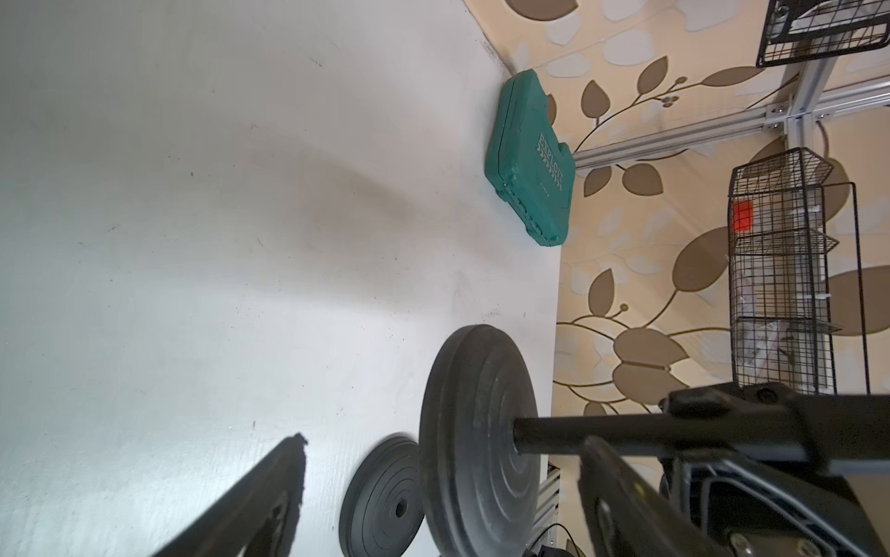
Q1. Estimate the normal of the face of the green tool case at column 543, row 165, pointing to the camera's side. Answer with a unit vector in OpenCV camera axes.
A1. (0.76, -0.01, -0.65)

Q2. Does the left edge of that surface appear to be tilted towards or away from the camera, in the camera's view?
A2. towards the camera

